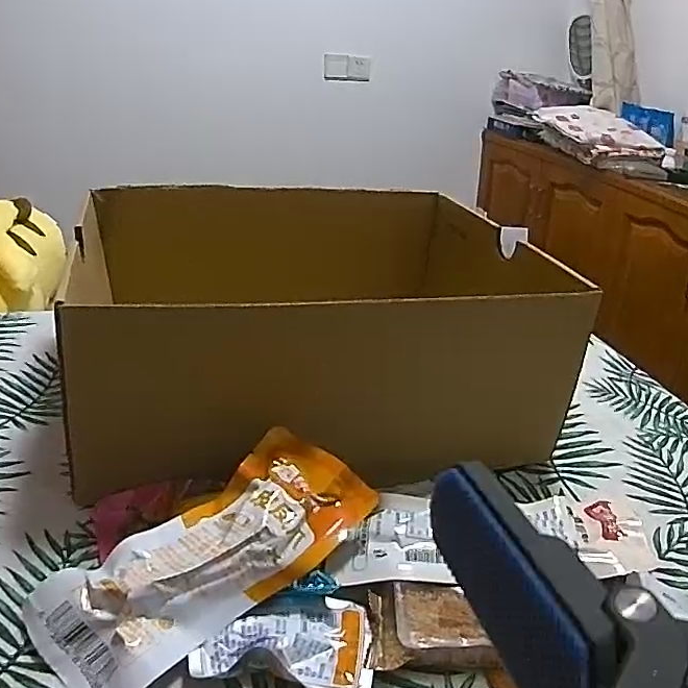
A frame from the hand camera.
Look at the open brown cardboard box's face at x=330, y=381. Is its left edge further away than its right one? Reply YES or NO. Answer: NO
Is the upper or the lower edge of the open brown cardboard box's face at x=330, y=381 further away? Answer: lower
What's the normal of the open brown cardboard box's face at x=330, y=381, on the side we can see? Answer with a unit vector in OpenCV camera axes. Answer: (0.30, 0.49, -0.82)
